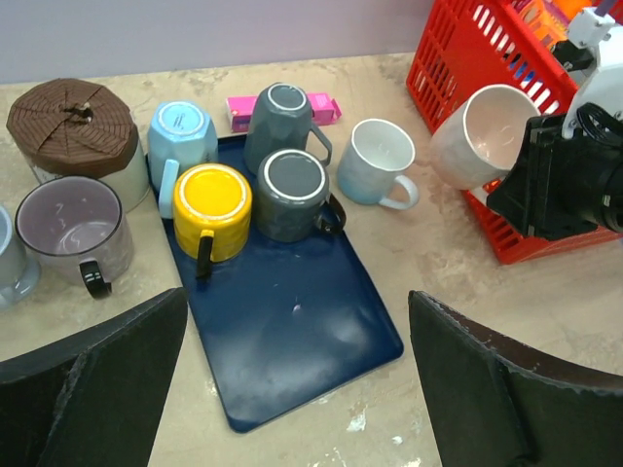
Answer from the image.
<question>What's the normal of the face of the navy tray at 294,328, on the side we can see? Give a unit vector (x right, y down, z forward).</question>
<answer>(0.21, -0.48, -0.85)</answer>
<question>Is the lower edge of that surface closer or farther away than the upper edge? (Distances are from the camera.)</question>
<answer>Closer.</answer>
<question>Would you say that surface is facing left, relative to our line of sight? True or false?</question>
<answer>False.</answer>
